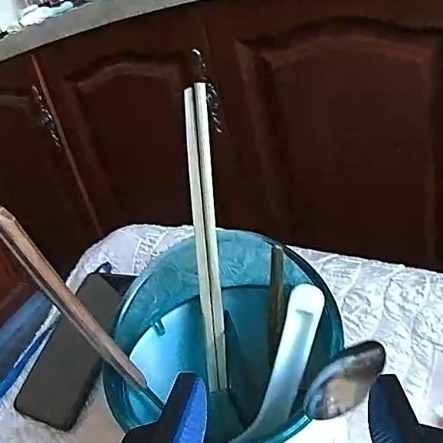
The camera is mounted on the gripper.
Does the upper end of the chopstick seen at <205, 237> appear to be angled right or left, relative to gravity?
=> right
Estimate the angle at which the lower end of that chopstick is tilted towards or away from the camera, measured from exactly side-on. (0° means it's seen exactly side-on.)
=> 6 degrees away
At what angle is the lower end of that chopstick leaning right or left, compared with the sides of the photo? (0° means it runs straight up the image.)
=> 5 degrees right
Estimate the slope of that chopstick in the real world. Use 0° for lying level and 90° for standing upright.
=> 59 degrees
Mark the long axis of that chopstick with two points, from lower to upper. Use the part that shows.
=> <220, 391> and <195, 83>
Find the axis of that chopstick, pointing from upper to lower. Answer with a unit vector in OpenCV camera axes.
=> (0.07, 0.99, 0.07)
